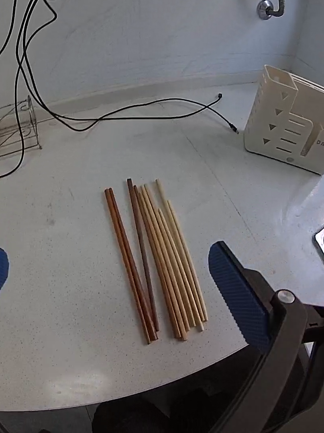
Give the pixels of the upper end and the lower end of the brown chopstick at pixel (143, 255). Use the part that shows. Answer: (129, 178) and (156, 331)
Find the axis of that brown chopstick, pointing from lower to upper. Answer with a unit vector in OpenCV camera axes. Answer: x=-0.22, y=-0.85, z=0.47
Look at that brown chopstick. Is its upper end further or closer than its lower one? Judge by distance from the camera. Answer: Further.
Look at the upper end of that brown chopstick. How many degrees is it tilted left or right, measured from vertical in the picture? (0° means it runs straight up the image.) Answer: Left by 10 degrees.
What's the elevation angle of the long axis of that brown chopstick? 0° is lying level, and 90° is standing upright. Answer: 0 degrees.
